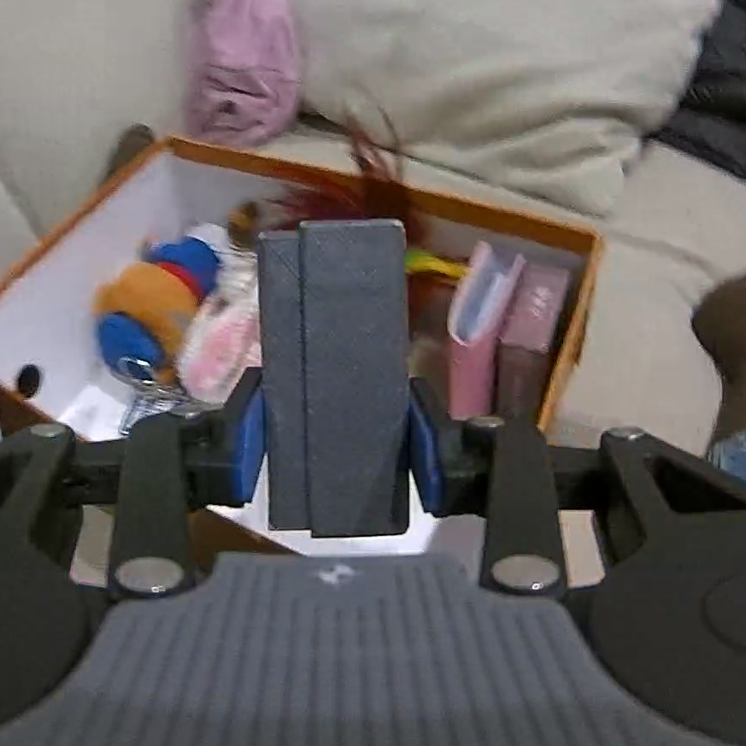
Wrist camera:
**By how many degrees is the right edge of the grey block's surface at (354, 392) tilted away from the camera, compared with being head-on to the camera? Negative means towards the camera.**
-2

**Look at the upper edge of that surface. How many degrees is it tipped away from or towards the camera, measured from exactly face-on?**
towards the camera by 3°

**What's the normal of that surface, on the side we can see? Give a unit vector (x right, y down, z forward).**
[0.00, 0.02, -1.00]

